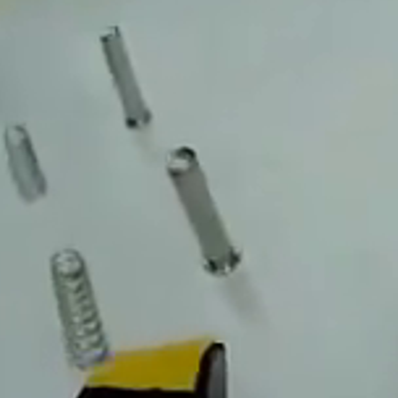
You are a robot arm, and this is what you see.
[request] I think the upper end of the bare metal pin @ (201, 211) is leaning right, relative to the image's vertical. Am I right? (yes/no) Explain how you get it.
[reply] Ends: upper (177, 149); lower (227, 273)
Result: No.
